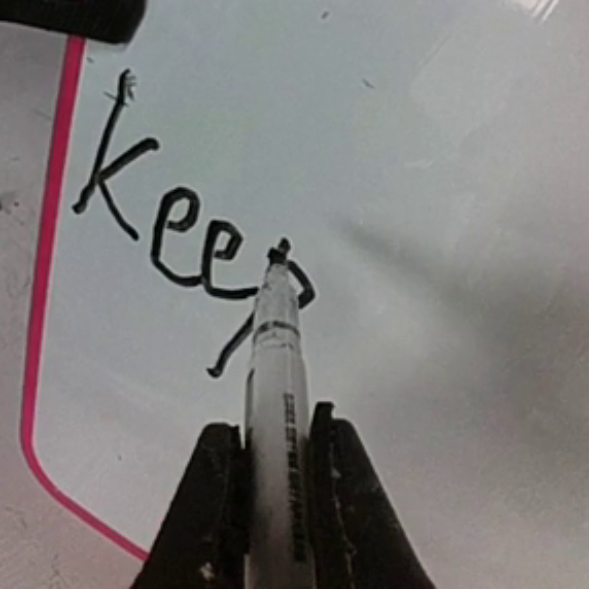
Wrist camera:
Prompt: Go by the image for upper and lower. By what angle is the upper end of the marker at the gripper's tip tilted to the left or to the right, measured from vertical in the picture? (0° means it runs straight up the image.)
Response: 0°

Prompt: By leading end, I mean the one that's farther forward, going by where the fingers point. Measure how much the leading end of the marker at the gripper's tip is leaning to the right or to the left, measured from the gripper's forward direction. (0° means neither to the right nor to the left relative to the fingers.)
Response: to the right by 1°

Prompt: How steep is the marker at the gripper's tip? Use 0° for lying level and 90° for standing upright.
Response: 31°

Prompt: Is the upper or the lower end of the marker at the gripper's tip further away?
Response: the upper end

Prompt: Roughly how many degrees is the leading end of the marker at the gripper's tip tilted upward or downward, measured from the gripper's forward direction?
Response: downward by 13°

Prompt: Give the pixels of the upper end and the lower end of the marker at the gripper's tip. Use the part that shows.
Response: 279,241 and 276,588

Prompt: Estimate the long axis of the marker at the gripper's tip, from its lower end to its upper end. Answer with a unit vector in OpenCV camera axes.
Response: x=-0.02, y=-0.49, z=0.87

